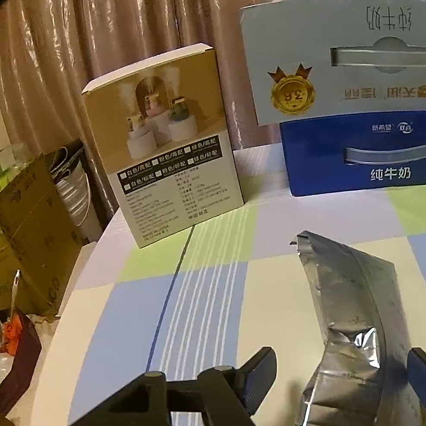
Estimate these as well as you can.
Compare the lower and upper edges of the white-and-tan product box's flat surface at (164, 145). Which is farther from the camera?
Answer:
Lower.
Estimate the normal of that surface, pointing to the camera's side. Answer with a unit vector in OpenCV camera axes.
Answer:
[0.20, 0.44, -0.88]
